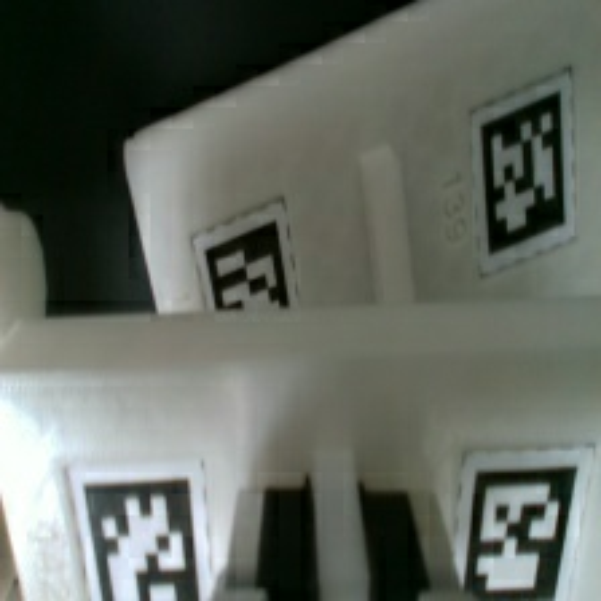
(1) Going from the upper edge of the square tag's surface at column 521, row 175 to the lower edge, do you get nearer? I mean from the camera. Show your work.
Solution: Normal (right, down, forward): x=-0.03, y=0.30, z=-0.95
Result: no
